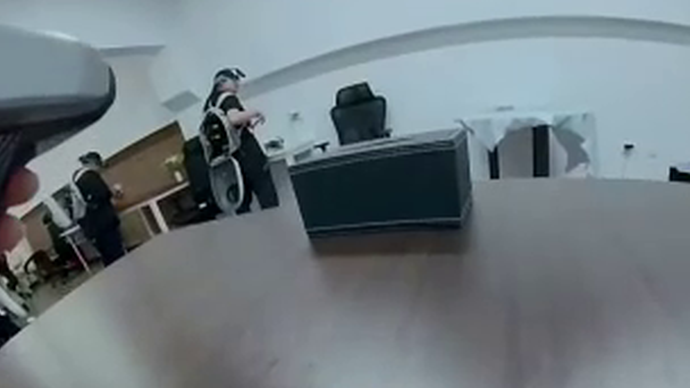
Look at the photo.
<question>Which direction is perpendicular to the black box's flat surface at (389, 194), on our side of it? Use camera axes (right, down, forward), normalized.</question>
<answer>x=-0.47, y=0.18, z=-0.87</answer>
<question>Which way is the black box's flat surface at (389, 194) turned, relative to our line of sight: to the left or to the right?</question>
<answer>left</answer>
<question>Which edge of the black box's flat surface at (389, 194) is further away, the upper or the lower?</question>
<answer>lower</answer>
